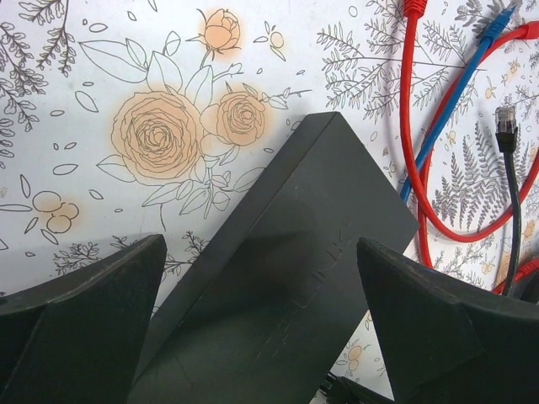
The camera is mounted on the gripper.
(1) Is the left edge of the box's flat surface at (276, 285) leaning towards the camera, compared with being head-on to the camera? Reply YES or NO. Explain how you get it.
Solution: Normal (right, down, forward): (0.50, 0.18, -0.85)
Result: YES
